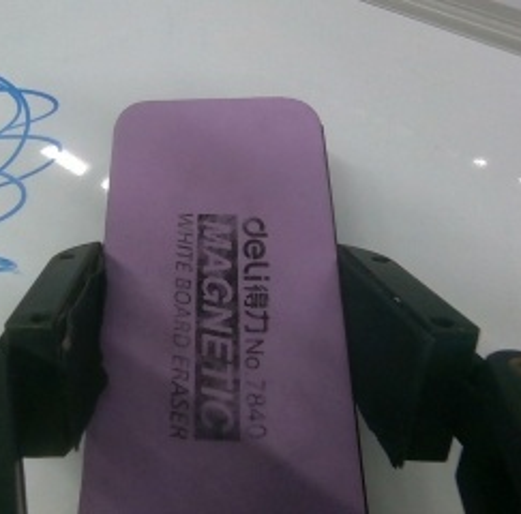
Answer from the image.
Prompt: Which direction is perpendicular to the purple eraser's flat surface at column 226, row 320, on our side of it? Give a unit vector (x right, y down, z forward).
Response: (0.10, -0.29, -0.95)

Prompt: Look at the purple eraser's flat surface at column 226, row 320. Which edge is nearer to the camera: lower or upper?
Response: lower

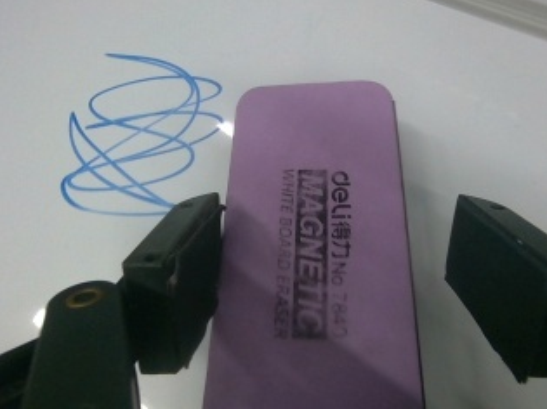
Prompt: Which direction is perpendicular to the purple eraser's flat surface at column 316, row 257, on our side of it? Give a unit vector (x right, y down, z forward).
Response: (-0.20, -0.37, -0.91)

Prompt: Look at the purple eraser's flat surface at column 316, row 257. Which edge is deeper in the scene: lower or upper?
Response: upper

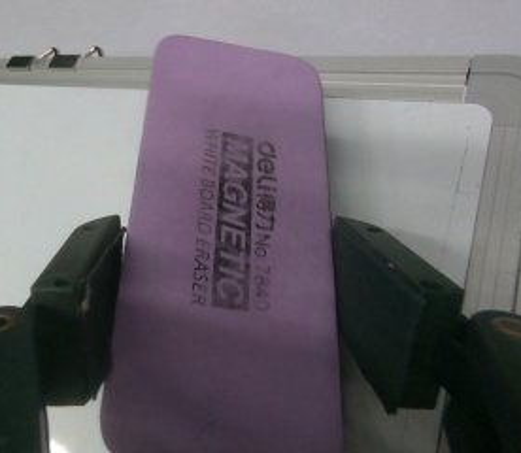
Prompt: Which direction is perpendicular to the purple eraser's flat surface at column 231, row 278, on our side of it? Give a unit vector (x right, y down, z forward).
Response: (0.23, -0.36, -0.90)

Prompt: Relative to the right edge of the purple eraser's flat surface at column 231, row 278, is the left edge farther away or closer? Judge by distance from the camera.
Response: closer

